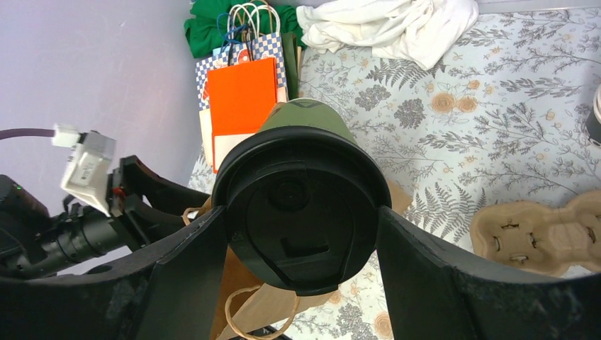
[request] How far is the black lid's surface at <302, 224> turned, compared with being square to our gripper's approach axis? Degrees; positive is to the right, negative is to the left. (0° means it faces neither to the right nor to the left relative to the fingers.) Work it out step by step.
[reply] Normal (right, down, forward): x=-0.03, y=0.46, z=-0.89
Fingers: x=0.01, y=-0.76, z=0.65
Result: -1
